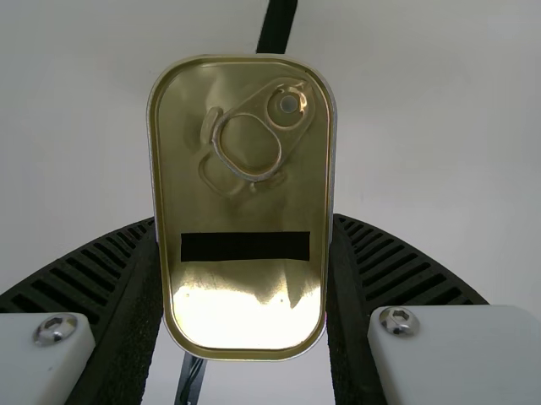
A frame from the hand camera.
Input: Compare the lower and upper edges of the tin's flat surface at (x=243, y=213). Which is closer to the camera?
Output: the upper edge
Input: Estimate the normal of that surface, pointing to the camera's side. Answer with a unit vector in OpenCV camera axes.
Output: x=0.00, y=0.19, z=-0.98
